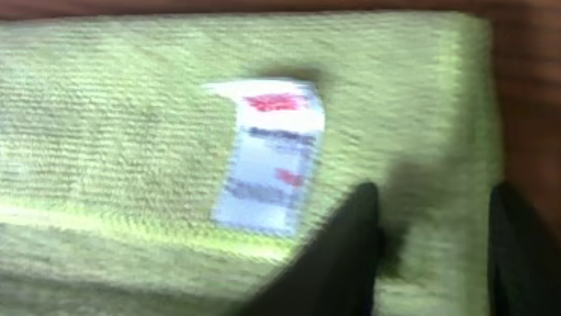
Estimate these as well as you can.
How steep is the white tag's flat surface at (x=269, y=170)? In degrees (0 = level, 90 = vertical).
6°
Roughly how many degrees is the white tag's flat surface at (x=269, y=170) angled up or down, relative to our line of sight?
up by 3°
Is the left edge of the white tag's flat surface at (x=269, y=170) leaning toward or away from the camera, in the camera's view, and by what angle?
away by 37°
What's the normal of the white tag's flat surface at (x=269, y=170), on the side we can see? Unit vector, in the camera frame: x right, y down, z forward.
x=-0.58, y=-0.06, z=-0.81
